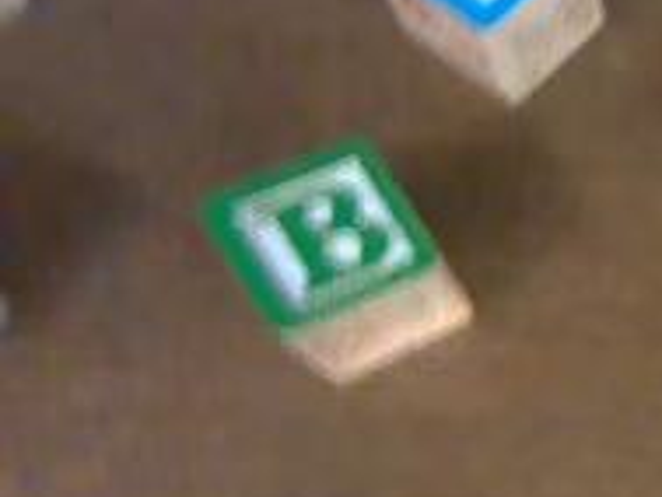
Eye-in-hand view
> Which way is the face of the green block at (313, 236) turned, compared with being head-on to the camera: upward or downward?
upward
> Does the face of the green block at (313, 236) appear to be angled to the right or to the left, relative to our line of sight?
to the left
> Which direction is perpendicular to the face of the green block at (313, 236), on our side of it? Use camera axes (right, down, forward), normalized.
[-0.29, -0.35, -0.89]
